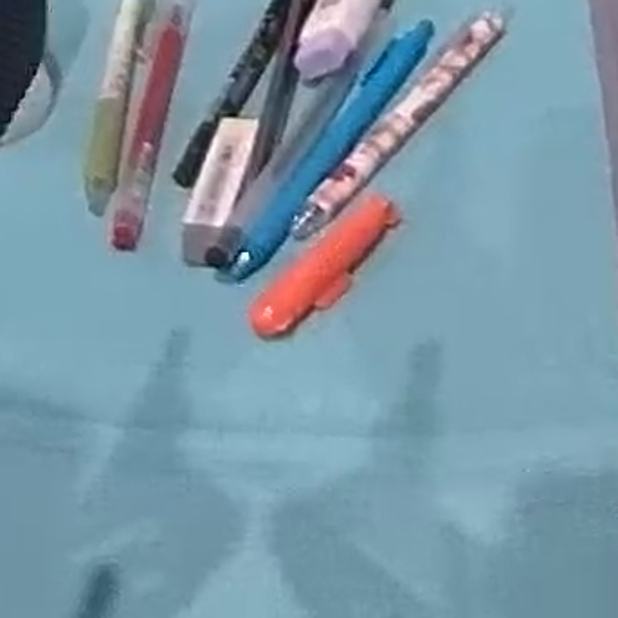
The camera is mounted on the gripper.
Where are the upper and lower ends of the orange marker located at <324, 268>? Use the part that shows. <390, 200> and <257, 334>
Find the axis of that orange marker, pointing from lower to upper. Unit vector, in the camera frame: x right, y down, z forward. x=0.64, y=-0.70, z=0.31
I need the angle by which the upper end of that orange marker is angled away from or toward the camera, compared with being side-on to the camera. away by 21°
